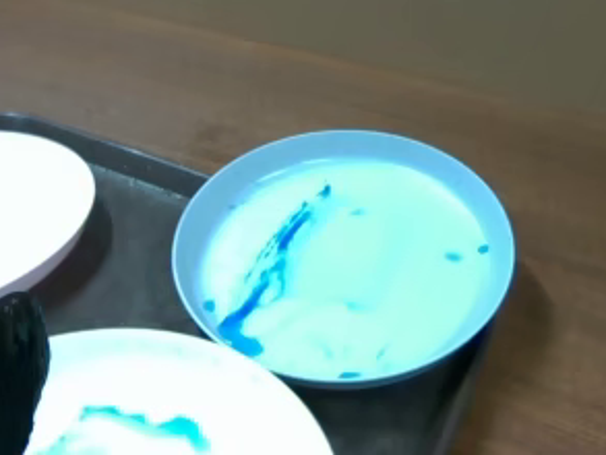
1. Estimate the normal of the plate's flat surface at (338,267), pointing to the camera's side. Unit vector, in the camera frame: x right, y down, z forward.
(-0.05, -0.70, -0.71)
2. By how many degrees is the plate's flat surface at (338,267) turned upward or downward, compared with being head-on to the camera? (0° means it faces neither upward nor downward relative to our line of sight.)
41 degrees up
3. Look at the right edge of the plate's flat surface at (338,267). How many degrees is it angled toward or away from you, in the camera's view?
1 degree toward
